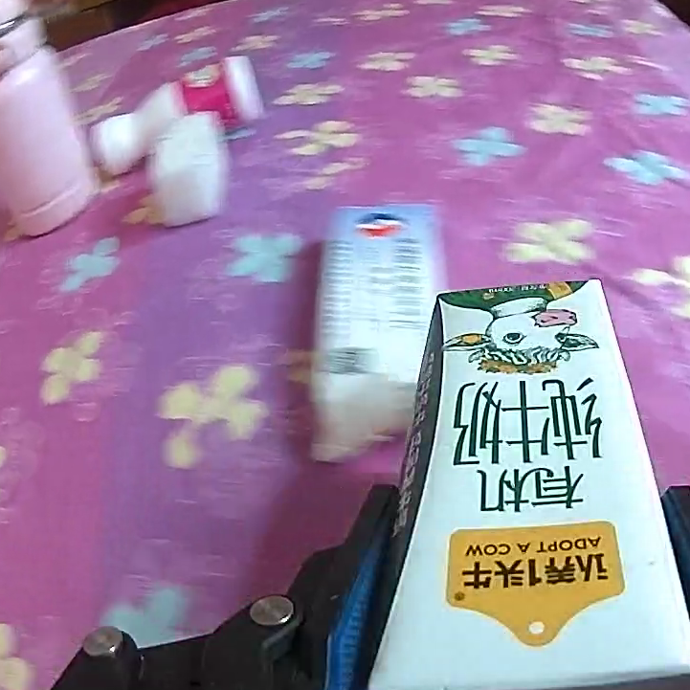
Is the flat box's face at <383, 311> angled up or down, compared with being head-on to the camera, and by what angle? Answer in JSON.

{"direction": "up", "degrees": 44}

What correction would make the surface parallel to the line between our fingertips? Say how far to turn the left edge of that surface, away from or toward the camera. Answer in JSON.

{"turn": "away", "degrees": 3}

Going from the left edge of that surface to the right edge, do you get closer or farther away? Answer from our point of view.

closer

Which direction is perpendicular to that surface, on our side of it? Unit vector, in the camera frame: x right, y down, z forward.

(-0.16, -0.64, -0.75)

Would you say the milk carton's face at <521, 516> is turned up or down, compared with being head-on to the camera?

up

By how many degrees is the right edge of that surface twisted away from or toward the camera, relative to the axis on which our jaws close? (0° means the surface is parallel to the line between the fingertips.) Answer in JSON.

{"direction": "toward", "degrees": 5}

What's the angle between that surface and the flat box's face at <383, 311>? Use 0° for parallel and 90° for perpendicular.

18 degrees

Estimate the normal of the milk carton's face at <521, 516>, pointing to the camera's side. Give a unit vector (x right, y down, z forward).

(-0.24, -0.83, -0.50)

